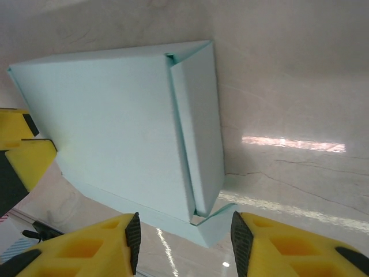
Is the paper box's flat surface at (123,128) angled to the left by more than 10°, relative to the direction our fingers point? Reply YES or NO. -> YES
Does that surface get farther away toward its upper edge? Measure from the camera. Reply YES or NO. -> NO
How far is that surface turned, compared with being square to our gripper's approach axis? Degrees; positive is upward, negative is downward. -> -7
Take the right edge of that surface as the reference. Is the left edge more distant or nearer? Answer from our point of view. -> more distant
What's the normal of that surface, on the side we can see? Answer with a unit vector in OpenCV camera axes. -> x=-0.49, y=0.48, z=-0.73
